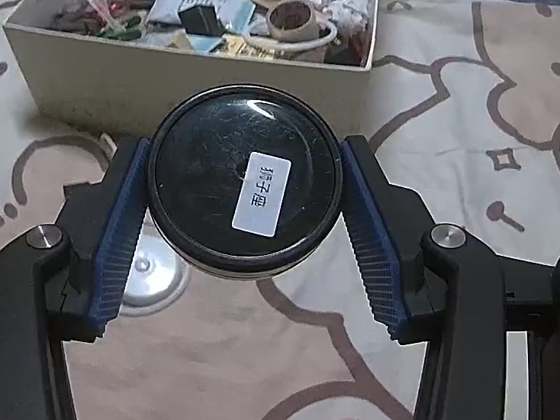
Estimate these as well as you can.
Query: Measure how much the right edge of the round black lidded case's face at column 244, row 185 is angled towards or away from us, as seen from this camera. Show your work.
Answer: Normal (right, down, forward): x=0.08, y=-0.27, z=-0.96
Result: 1° away.
